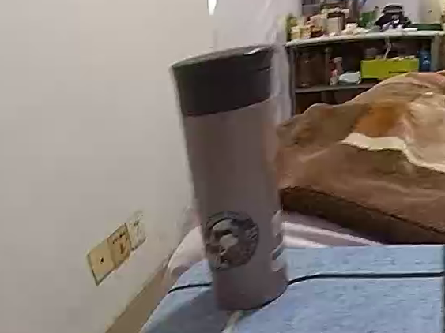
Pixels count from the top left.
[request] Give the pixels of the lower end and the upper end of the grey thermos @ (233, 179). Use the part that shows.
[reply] (255, 309) and (223, 50)
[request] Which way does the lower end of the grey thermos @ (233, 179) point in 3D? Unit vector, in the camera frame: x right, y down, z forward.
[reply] (0.18, 0.95, 0.24)
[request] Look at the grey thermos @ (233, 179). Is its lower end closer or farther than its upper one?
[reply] farther
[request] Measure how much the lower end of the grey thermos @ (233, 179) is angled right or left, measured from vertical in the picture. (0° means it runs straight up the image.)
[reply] right by 7 deg
